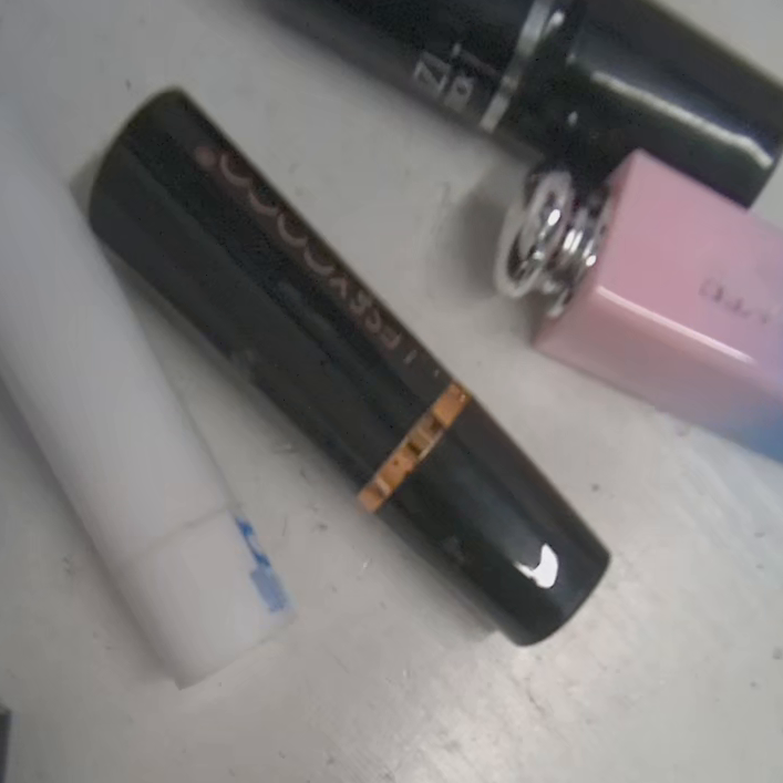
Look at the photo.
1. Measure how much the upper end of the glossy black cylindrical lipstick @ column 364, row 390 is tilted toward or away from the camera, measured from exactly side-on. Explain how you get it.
Ends: upper column 123, row 129; lower column 573, row 613
Axis, lower to upper (right, down, forward): x=-0.72, y=-0.69, z=0.04
Result: 4° away from the camera.
